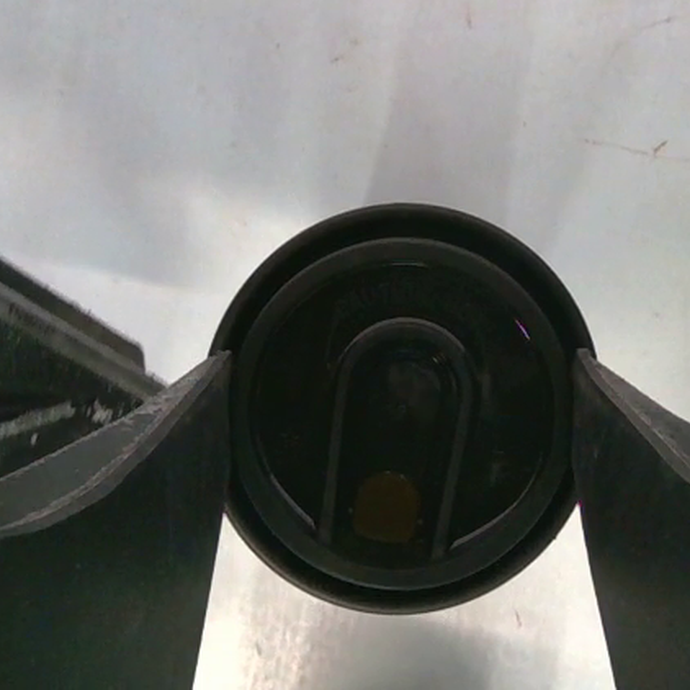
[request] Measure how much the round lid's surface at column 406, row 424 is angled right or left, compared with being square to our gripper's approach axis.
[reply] 5 degrees left
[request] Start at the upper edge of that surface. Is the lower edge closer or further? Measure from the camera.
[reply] further
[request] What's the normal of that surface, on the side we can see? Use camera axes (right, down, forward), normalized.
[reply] x=-0.14, y=0.21, z=-0.97
